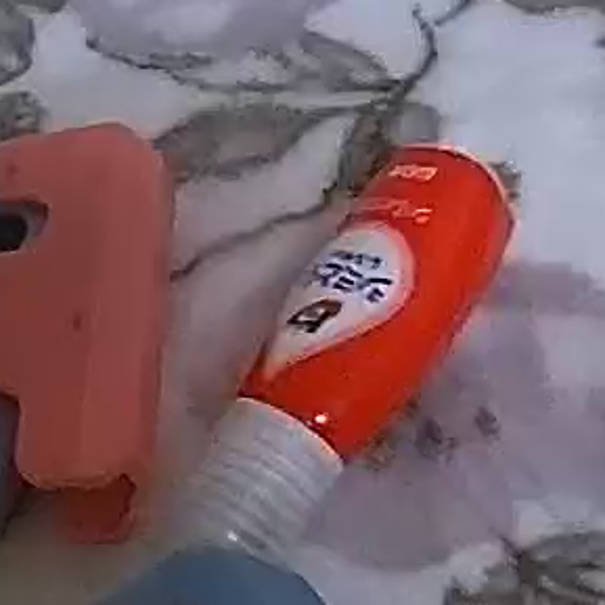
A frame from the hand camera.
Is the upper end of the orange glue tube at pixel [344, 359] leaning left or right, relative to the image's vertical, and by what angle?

35° right.

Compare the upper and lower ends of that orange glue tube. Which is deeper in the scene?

Upper.

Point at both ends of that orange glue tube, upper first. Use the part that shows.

[482, 163] and [209, 557]

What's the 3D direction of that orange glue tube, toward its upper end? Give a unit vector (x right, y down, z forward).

[0.55, -0.77, 0.32]

